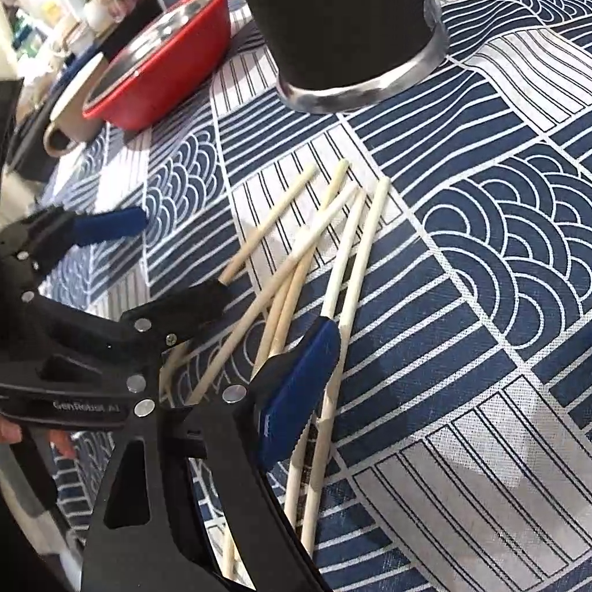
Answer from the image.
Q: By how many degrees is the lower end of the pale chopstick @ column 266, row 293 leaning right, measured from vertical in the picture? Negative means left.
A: -36
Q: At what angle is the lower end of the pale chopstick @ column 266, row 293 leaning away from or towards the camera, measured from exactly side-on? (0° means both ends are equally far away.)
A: Away by 8°.
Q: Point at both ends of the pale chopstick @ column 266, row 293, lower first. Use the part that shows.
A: column 191, row 407 and column 353, row 184
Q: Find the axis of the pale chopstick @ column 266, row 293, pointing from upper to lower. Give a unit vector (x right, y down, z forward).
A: [-0.61, 0.79, 0.07]
